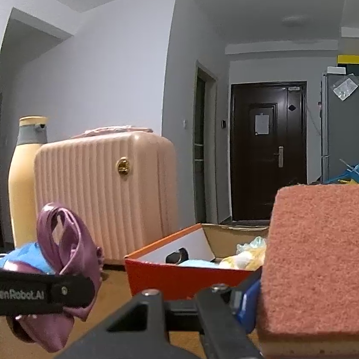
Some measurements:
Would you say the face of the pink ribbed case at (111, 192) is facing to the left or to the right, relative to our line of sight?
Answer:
left
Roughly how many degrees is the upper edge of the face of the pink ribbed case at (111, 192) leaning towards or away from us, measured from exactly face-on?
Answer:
6 deg towards
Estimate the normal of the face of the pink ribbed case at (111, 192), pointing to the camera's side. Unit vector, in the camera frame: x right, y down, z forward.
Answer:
x=-0.37, y=0.05, z=-0.93
